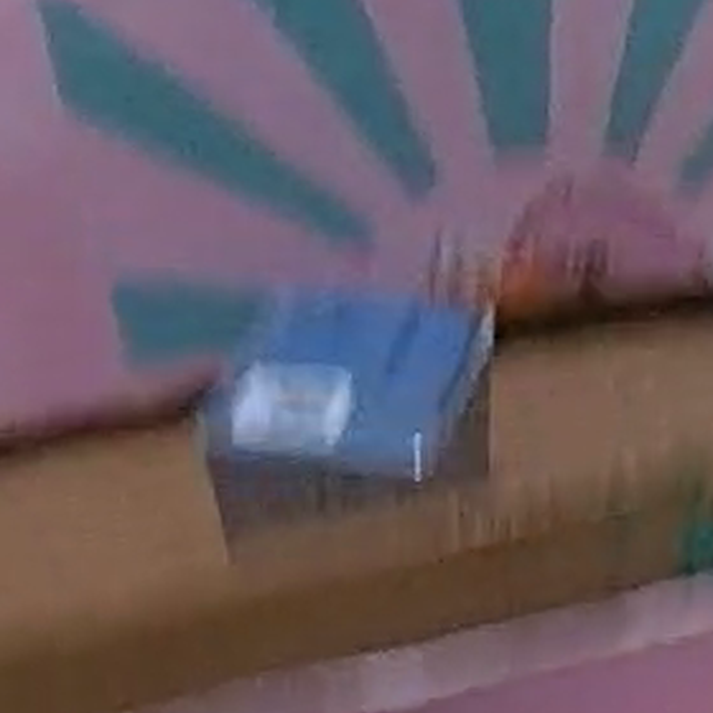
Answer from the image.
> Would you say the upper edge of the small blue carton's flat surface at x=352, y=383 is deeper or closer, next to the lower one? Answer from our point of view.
deeper
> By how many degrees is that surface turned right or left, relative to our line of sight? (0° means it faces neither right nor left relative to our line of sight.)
7 deg left
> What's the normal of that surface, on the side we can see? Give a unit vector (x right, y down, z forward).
[-0.07, -0.76, -0.65]
